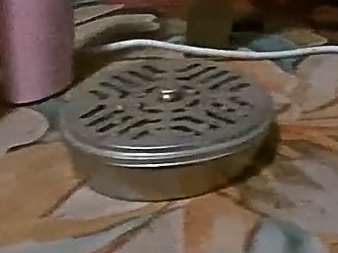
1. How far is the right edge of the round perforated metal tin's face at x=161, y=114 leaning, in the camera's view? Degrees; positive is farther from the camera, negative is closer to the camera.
1
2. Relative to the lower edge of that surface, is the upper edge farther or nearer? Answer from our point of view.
Farther.
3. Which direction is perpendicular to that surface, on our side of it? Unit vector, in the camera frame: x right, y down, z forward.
[0.01, -0.85, -0.52]
